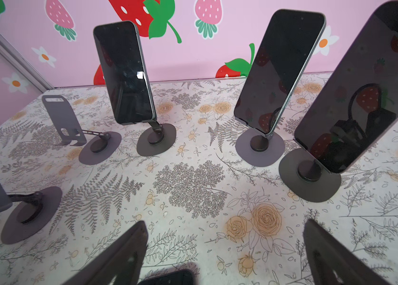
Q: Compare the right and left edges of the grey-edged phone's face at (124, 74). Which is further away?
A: left
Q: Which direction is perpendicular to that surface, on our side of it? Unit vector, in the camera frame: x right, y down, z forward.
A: x=-0.20, y=0.25, z=-0.95
